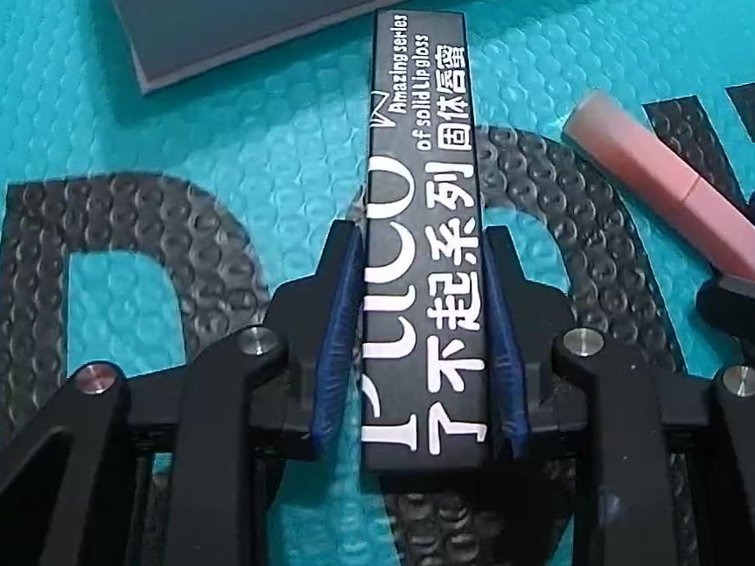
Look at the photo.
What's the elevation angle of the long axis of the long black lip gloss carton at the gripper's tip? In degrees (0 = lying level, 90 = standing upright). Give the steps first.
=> Ends: upper column 411, row 10; lower column 433, row 472
Axis, lower to upper (right, down, forward): [-0.01, -0.96, 0.29]
Up: [0.03, -0.26, -0.96]
Result: 2°
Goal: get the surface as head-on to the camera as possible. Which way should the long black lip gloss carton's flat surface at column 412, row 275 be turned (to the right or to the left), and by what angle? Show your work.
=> Normal (right, down, forward): [-0.01, -0.28, -0.96]
Result: Turn it 3° to the left
